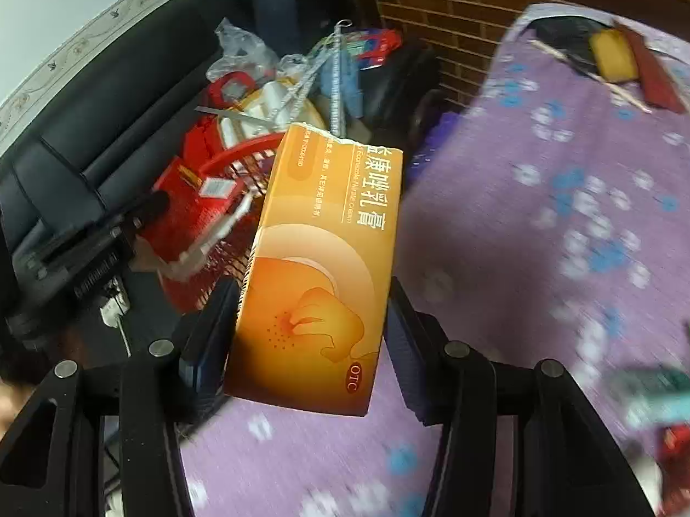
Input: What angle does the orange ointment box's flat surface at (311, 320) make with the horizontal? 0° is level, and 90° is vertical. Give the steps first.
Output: Normal (right, down, forward): [0.16, -0.16, -0.97]
Up: [-0.24, -0.46, -0.86]
Result: 30 degrees.
